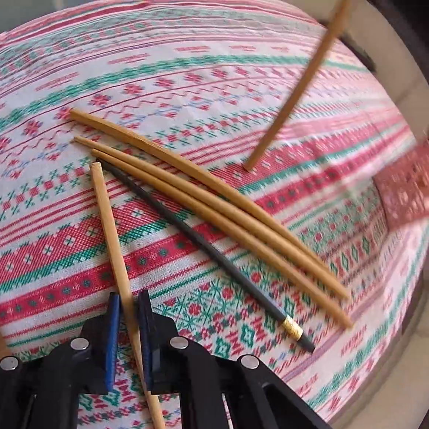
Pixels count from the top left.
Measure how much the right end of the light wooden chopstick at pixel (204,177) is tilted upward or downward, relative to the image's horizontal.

31 degrees down

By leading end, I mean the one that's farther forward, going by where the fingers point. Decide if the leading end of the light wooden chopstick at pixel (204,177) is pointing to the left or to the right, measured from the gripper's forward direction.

left

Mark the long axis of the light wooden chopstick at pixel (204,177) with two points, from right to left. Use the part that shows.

(322,265) and (69,112)

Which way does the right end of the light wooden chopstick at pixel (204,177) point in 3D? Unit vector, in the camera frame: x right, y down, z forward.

x=0.84, y=0.53, z=0.07

